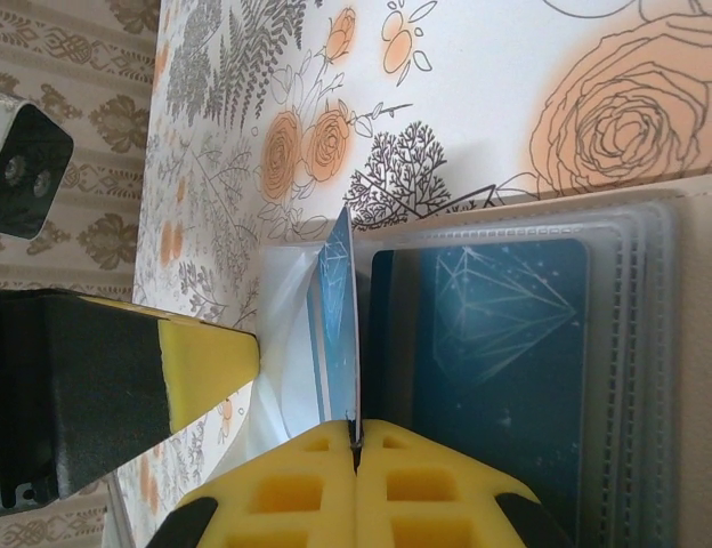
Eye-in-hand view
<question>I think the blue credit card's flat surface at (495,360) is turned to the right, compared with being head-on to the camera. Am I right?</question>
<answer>nope</answer>
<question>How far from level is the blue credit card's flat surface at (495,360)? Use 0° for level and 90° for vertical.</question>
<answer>1°</answer>
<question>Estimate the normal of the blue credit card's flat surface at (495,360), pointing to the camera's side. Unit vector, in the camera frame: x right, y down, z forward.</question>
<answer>[-0.81, -0.05, -0.58]</answer>
